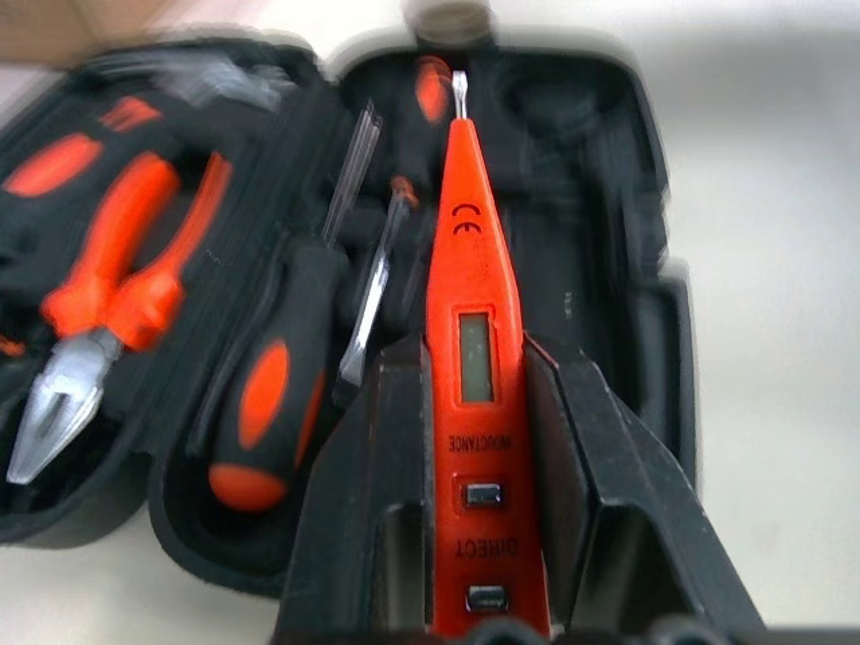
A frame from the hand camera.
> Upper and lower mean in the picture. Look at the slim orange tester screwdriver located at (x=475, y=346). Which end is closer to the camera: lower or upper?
The lower end
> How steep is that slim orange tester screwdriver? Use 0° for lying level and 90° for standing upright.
5 degrees
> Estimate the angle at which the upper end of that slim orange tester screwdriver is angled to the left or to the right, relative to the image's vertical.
To the left by 4 degrees
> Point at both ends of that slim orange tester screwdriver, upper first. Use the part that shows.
(x=458, y=71) and (x=493, y=634)
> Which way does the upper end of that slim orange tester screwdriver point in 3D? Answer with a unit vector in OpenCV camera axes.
x=-0.01, y=-0.88, z=0.48
